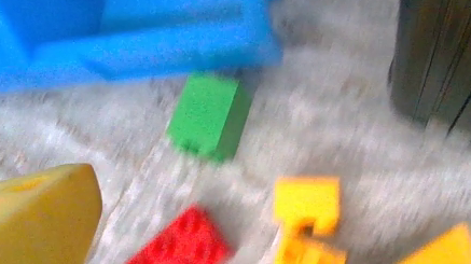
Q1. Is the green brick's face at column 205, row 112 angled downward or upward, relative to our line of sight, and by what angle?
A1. Upward by 17 degrees

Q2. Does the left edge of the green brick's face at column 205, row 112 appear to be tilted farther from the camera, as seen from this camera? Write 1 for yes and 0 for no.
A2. 1

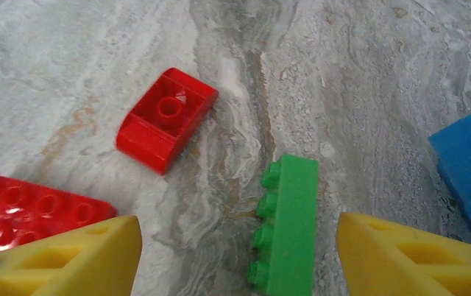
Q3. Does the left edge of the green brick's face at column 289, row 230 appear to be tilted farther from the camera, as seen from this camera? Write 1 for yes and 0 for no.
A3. 0

